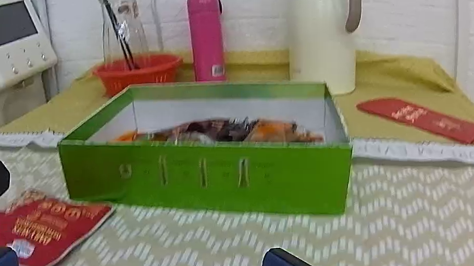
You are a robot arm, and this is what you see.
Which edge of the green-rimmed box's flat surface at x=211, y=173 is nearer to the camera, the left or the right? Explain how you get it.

Normal (right, down, forward): [-0.12, 0.40, -0.91]
Result: right

